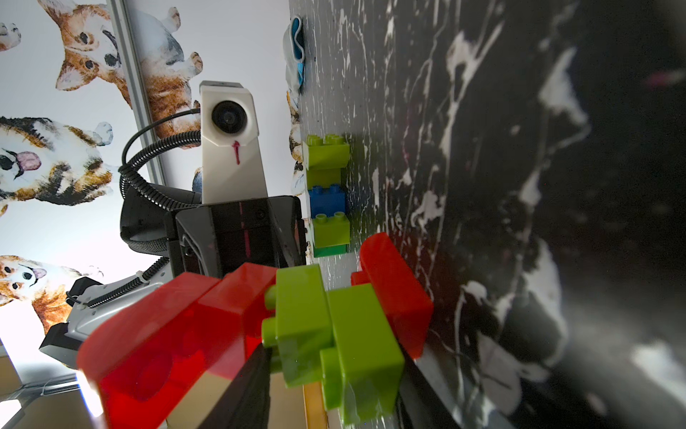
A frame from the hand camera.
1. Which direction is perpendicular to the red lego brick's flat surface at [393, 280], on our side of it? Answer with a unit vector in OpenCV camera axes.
[-0.16, -0.87, -0.47]
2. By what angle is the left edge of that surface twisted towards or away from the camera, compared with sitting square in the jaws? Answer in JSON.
{"direction": "away", "degrees": 11}
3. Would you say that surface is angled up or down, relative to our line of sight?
Up
